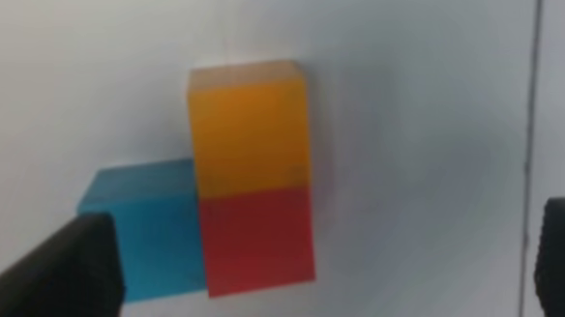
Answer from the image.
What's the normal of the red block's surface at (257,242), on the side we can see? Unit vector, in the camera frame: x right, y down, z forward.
(0.14, 0.30, -0.94)
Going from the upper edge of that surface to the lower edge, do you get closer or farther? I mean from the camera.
Farther.
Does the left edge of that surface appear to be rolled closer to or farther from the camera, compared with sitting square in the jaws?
Closer.
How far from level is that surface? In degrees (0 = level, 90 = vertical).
3 degrees.
